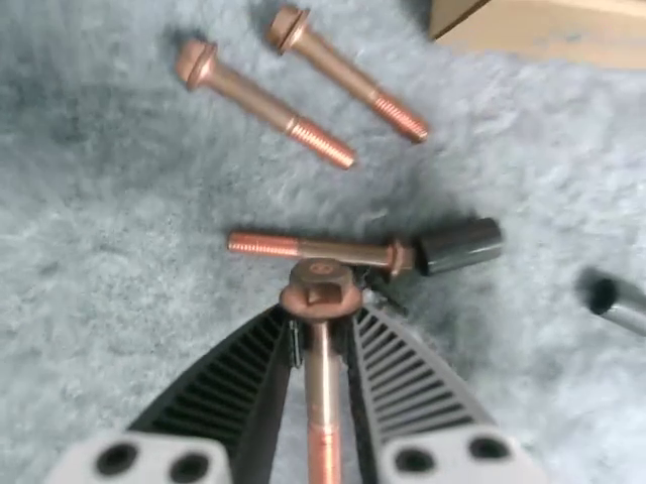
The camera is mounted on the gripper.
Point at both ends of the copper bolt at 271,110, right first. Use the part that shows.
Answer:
353,161 and 180,52
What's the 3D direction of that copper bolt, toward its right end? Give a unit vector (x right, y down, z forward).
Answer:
[0.84, 0.46, 0.31]
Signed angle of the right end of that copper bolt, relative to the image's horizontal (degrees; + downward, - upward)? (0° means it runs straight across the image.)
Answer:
32
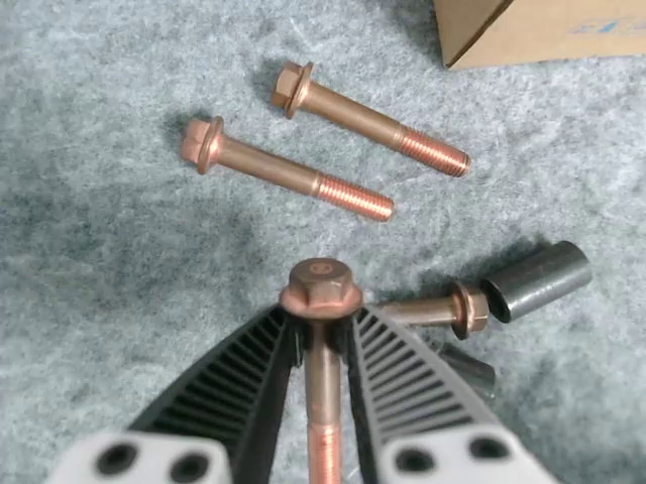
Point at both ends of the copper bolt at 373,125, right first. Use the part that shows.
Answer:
469,169 and 276,81
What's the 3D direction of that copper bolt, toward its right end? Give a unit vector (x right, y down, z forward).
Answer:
[0.91, 0.36, 0.19]
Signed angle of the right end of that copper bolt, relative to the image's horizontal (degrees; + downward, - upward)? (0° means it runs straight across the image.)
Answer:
25
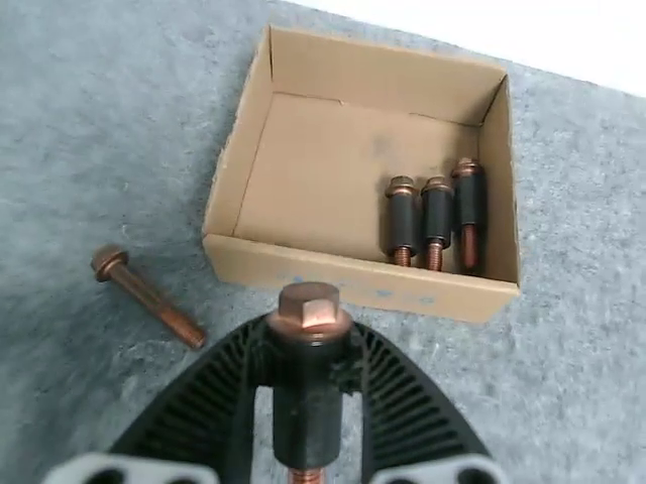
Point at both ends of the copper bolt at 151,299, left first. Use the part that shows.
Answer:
95,251 and 203,344
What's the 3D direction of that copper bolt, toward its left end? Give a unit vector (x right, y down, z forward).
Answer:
[-0.78, -0.60, 0.17]
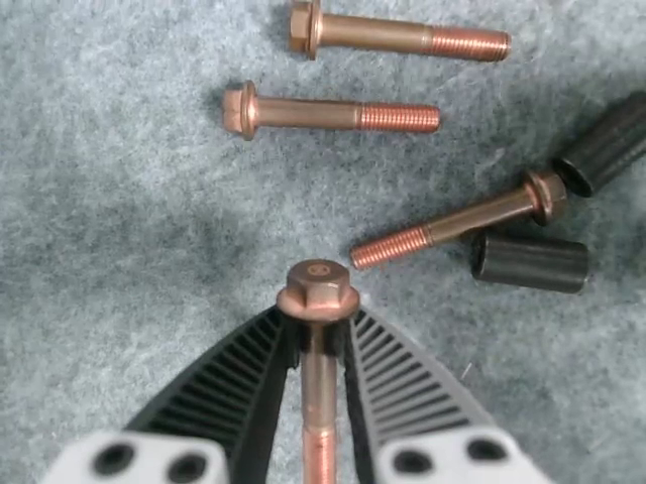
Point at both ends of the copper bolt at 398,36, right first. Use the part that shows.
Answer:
510,49 and 290,24
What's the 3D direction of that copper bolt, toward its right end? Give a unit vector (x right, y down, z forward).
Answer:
[0.99, 0.09, 0.04]
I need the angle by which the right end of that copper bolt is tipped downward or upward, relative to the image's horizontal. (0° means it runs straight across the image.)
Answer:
6° downward
